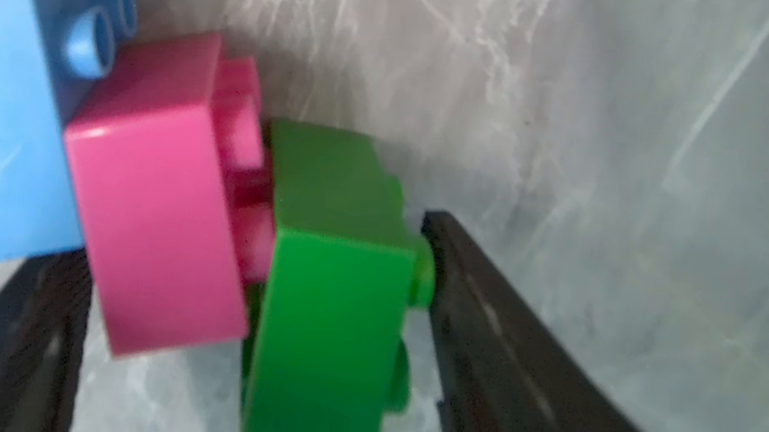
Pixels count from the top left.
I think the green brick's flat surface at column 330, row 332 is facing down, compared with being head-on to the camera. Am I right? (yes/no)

yes

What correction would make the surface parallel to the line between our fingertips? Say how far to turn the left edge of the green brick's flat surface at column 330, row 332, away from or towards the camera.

0 deg

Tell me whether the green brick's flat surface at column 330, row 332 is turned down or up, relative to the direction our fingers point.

up

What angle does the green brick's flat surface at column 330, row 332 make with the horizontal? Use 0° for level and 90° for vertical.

1 deg

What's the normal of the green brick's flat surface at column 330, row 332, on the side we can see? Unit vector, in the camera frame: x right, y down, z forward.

[0.18, 0.53, -0.83]

